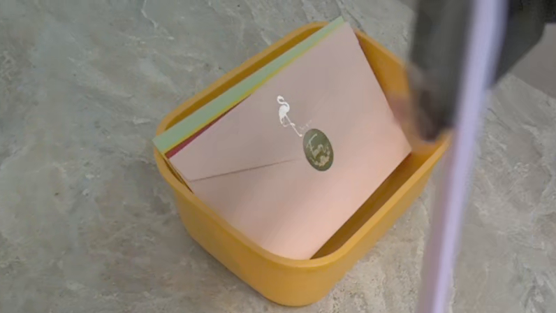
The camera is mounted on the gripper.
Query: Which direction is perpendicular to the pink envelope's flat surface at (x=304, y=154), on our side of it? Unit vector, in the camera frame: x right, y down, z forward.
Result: (0.45, -0.37, -0.81)
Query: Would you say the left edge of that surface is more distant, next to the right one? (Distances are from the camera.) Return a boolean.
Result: False
